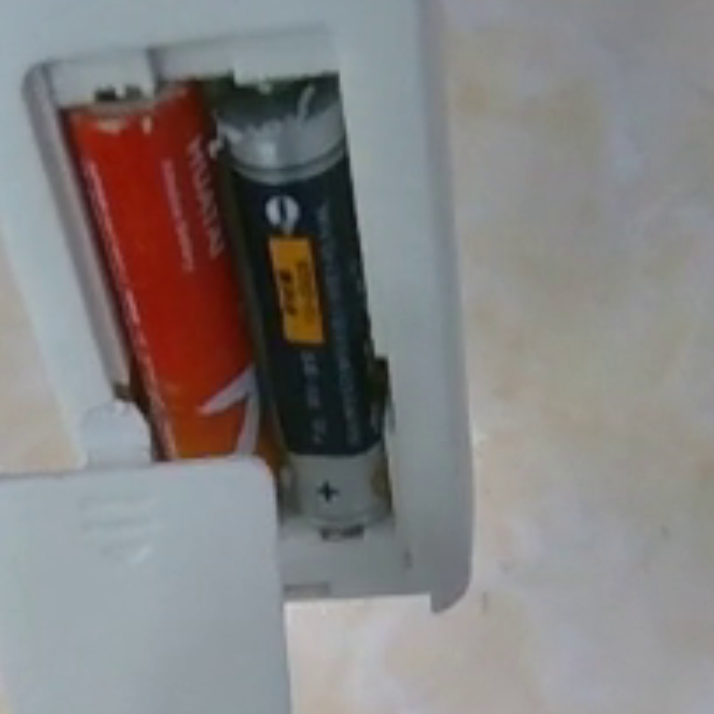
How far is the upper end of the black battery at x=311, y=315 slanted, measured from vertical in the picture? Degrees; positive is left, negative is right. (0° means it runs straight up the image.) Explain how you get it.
Ends: upper x=274, y=81; lower x=345, y=531
Result: 9

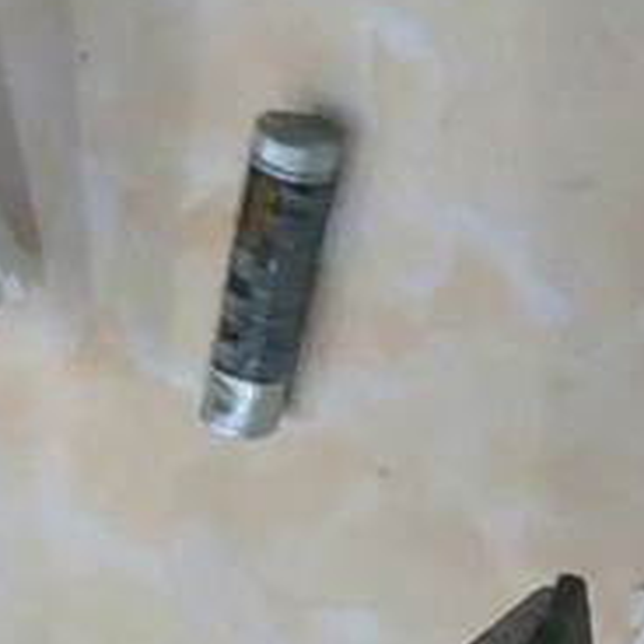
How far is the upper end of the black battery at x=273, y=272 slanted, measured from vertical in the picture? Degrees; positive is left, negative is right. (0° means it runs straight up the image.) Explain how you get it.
Ends: upper x=306, y=105; lower x=241, y=439
Result: -11

